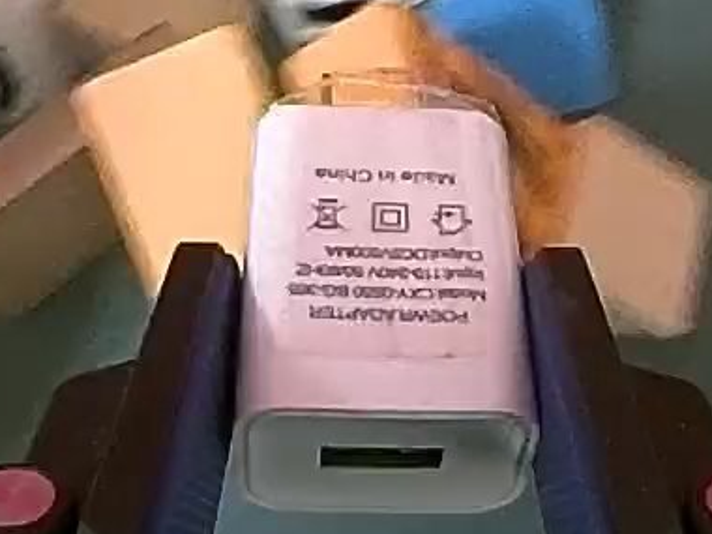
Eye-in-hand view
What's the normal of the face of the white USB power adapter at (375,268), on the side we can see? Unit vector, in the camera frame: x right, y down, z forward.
[0.02, -0.51, -0.86]
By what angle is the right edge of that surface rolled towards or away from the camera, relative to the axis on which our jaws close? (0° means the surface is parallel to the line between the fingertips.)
Away by 1°.
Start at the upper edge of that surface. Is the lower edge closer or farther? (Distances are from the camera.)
Closer.
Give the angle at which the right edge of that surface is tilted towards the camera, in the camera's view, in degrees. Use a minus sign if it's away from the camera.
-2
